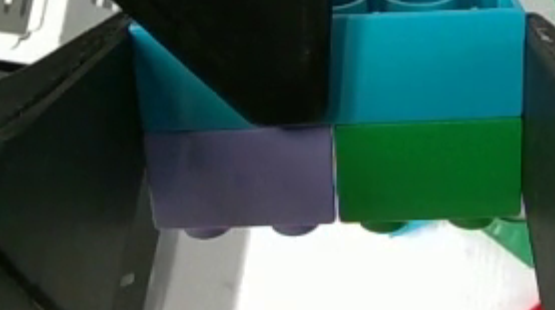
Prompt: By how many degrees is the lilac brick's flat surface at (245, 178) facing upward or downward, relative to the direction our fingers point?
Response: up by 31 degrees

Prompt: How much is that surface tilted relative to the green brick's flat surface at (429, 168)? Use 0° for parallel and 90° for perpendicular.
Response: 1 degree

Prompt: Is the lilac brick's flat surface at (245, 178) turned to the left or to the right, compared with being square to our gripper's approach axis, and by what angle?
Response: right by 1 degree

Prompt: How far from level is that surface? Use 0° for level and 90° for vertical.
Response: 36 degrees

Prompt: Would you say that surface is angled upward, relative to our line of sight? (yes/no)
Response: no

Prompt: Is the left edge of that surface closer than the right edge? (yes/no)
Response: no

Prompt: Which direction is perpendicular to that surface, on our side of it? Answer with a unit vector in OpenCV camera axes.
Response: x=-0.08, y=0.57, z=-0.82

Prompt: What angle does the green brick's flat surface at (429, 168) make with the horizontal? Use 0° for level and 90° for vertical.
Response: 35 degrees

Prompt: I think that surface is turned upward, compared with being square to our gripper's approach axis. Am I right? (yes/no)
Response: yes

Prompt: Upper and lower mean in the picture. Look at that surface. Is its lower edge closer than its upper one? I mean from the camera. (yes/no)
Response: no

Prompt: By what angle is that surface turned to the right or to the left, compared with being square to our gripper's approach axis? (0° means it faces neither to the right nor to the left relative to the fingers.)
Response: right by 2 degrees

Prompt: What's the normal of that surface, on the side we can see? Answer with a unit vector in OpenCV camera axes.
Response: x=-0.07, y=0.56, z=-0.83

